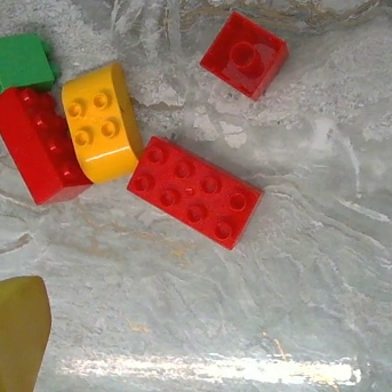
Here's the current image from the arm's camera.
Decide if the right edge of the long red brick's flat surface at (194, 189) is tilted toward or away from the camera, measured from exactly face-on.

Toward

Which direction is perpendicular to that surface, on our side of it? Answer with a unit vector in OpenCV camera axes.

(-0.30, 0.10, -0.95)

